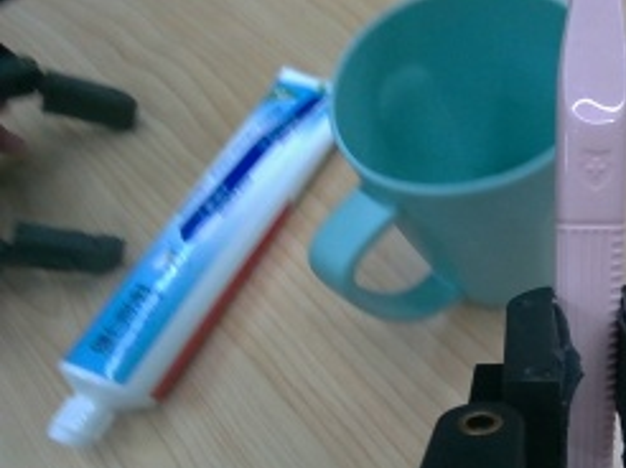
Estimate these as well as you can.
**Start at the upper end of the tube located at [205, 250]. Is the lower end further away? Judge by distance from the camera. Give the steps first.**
Ends: lower [68, 445]; upper [322, 83]
Axis, upper to lower (right, down, forward): [-0.47, 0.80, -0.37]
Result: No.

